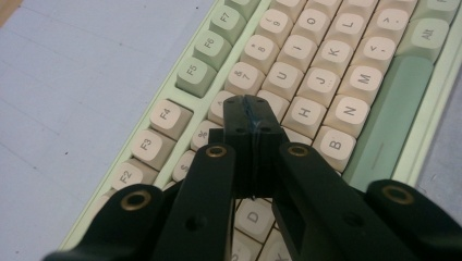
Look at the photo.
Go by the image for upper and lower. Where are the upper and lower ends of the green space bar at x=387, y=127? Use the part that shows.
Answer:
x=416, y=56 and x=362, y=190
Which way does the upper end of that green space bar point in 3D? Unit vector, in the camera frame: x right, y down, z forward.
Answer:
[0.47, -0.86, 0.19]
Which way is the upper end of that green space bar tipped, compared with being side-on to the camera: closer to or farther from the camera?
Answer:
Farther from the camera.
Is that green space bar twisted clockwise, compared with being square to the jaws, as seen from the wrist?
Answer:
Yep.
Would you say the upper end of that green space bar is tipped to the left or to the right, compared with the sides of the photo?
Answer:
To the right.
